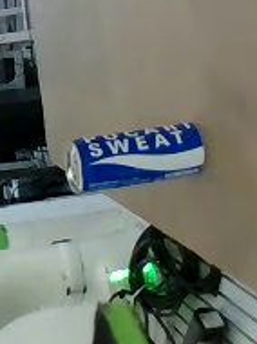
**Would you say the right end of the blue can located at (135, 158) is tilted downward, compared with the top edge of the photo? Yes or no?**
no

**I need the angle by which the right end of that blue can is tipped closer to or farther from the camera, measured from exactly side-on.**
13 degrees farther

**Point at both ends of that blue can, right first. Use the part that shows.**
(203, 144) and (66, 171)

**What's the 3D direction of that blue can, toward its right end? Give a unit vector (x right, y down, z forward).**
(0.96, -0.18, 0.21)

